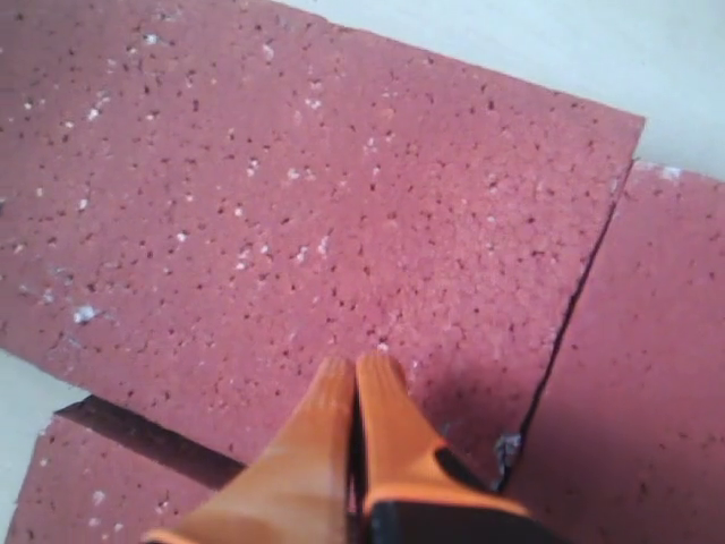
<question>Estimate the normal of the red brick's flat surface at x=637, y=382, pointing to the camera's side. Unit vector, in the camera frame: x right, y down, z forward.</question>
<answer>[-0.17, 0.03, -0.99]</answer>
